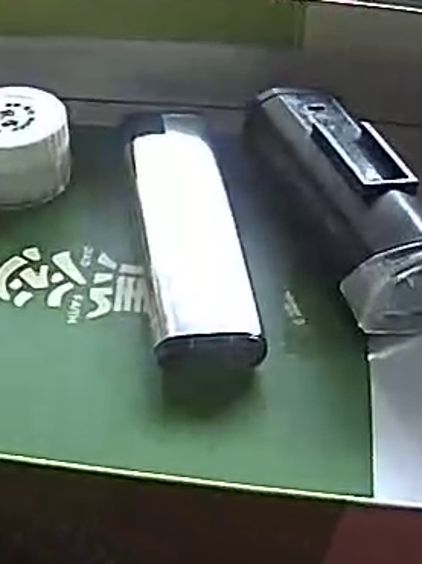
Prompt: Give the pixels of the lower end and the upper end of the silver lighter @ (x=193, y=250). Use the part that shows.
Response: (x=215, y=382) and (x=166, y=119)

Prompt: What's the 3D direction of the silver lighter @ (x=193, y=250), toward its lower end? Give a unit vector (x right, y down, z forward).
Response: [0.14, 0.70, -0.70]

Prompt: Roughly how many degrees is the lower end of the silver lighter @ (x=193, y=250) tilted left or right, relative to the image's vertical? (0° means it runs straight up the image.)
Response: Right by 11 degrees.

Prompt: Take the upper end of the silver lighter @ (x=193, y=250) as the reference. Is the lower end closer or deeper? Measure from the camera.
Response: Closer.

